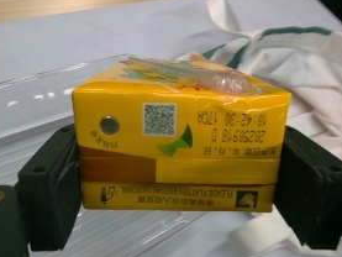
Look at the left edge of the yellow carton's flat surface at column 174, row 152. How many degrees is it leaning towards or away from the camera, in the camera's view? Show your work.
Normal (right, down, forward): [0.05, 0.34, -0.94]
Result: 4 degrees towards the camera
